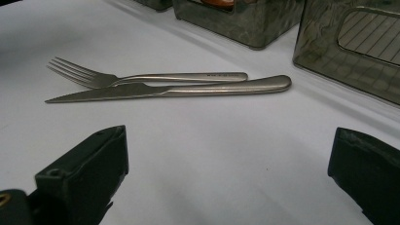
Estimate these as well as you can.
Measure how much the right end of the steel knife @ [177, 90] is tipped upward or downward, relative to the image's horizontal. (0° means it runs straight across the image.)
3 deg up.
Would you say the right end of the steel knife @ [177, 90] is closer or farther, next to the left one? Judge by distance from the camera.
Closer.
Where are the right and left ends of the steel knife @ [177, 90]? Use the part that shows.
[291, 86] and [45, 96]
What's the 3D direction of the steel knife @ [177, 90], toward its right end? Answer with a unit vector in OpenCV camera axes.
(0.99, -0.03, -0.15)
